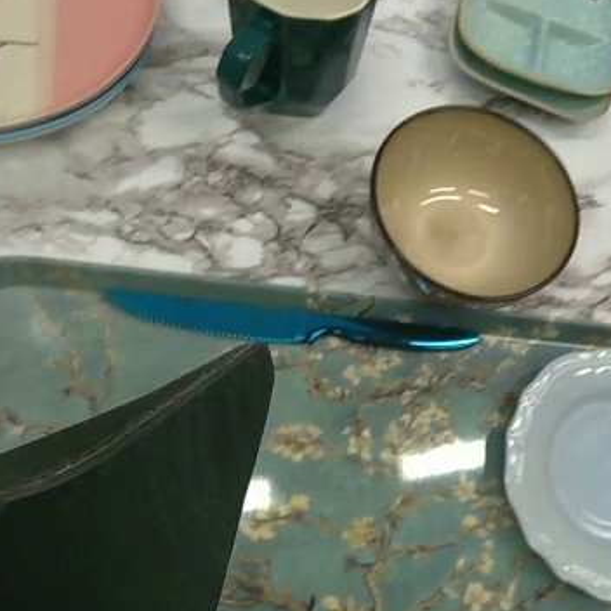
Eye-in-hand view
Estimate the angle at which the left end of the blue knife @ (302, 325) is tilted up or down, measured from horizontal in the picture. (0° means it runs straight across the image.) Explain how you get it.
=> Ends: left (101, 304); right (479, 343)
Result: 6 degrees up
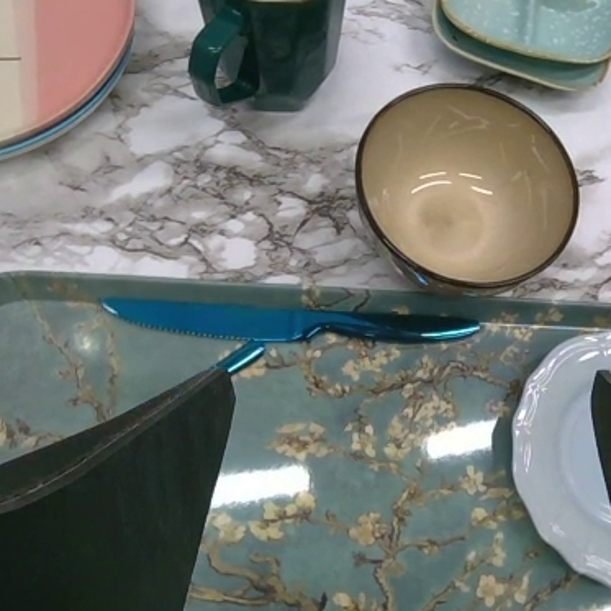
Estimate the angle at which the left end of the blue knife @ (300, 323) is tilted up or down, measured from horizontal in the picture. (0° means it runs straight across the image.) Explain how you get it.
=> Ends: left (101, 315); right (479, 330)
Result: 2 degrees up
